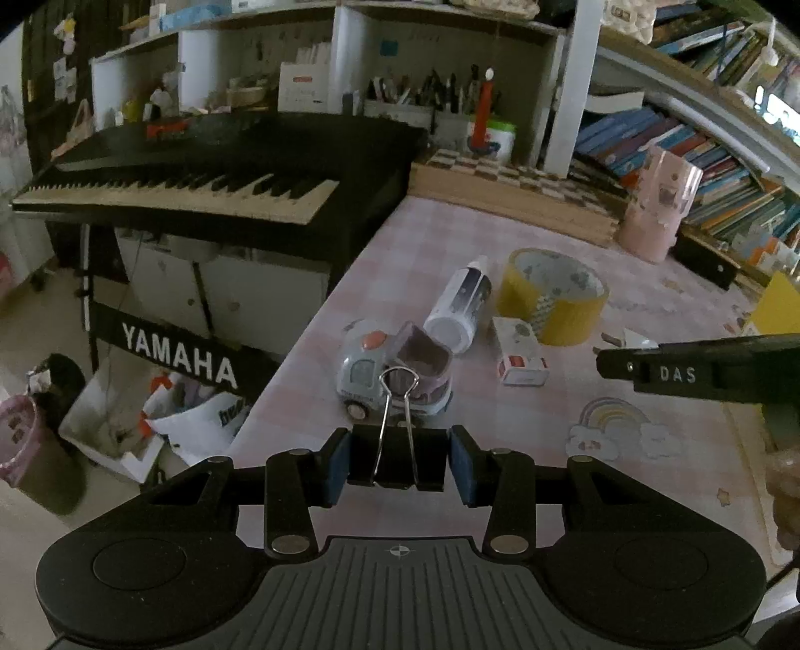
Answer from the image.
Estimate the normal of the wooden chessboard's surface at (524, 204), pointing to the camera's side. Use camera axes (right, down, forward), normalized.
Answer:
x=-0.24, y=0.50, z=-0.83
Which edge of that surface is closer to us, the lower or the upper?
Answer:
upper
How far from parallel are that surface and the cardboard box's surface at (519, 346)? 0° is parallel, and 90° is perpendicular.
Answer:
82°
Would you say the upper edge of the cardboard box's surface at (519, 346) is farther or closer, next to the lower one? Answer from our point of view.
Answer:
farther
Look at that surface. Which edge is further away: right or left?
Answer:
right
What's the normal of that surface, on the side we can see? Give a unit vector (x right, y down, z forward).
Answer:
x=0.10, y=-0.76, z=-0.65
